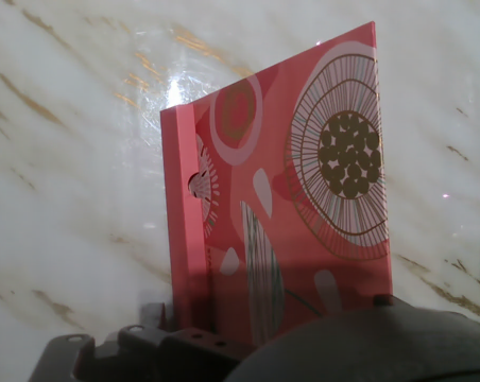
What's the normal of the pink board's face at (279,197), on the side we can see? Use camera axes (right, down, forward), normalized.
x=-0.86, y=0.08, z=-0.51

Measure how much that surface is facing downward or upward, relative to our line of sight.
down by 8 deg

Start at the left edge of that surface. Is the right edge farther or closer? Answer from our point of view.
closer

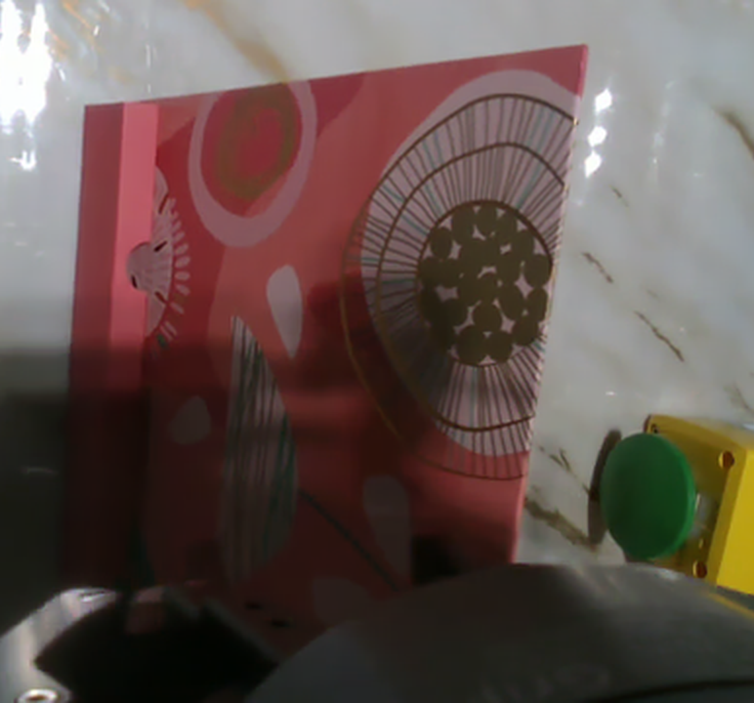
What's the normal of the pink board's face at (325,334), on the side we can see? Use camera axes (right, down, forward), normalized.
x=-0.69, y=0.03, z=-0.72

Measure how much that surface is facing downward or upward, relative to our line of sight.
down by 1 deg

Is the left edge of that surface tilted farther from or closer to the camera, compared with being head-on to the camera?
farther

